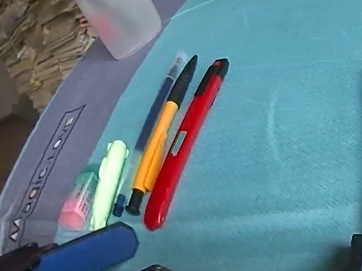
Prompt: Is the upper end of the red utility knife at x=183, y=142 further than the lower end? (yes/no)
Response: Yes

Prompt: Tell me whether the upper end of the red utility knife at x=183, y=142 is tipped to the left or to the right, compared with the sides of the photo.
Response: Right

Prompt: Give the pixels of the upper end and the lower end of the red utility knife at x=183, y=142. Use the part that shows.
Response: x=224, y=58 and x=150, y=229

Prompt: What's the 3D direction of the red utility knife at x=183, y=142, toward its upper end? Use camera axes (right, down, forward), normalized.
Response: (0.38, -0.80, 0.47)

